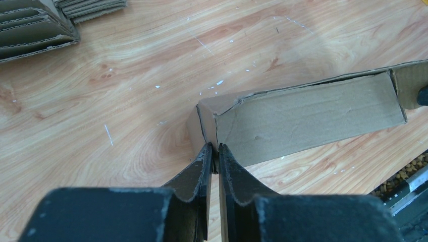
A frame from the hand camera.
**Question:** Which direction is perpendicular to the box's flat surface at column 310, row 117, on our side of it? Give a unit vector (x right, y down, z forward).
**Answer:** x=0.18, y=-0.11, z=-0.98

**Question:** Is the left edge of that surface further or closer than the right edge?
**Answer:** Closer

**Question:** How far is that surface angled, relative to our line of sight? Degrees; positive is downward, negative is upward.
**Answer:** -9

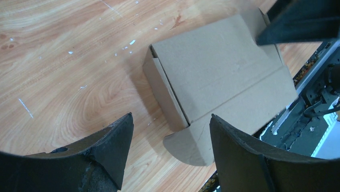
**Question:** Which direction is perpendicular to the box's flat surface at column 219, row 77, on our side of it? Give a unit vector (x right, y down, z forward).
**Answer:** x=0.33, y=-0.13, z=-0.93

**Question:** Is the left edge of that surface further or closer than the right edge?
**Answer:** Closer

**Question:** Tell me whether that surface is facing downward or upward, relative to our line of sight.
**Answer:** Up

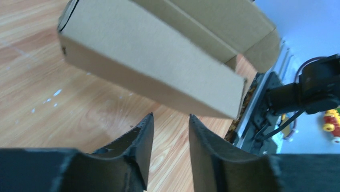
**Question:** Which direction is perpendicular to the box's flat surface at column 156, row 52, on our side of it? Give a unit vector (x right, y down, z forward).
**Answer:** x=0.46, y=-0.02, z=-0.89

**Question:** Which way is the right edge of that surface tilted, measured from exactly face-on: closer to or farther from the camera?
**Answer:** Farther

